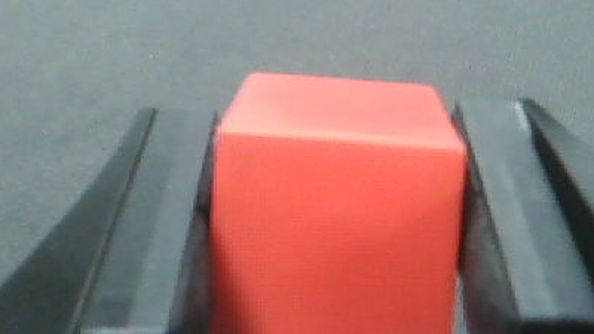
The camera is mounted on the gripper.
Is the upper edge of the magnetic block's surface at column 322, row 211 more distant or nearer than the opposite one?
Nearer.
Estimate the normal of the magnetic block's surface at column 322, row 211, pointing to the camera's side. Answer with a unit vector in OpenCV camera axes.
(-0.03, 0.38, -0.92)
